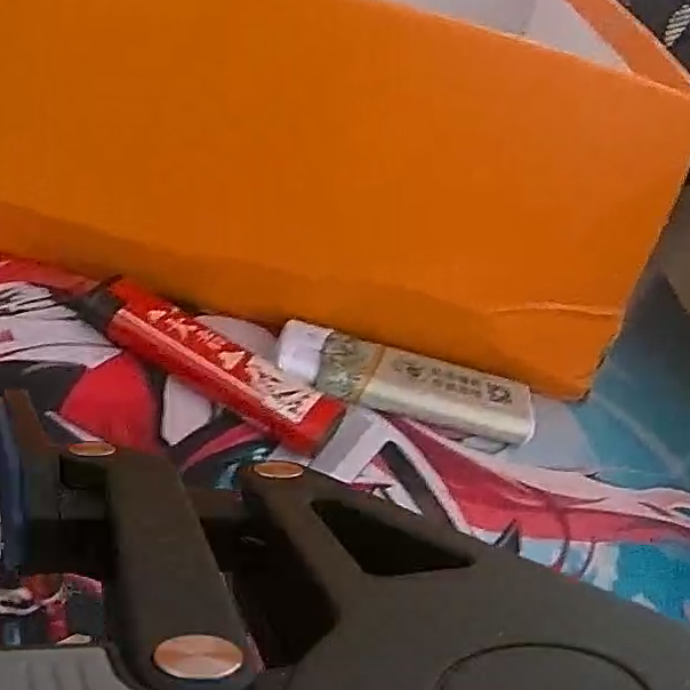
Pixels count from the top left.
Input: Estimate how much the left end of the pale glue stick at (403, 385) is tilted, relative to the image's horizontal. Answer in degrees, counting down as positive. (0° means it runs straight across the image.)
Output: -16
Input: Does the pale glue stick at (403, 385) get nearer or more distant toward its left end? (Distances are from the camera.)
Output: nearer
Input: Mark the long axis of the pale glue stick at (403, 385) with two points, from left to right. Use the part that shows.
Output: (268, 345) and (536, 423)
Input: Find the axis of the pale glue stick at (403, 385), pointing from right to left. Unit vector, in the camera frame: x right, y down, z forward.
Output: x=-0.94, y=-0.28, z=-0.19
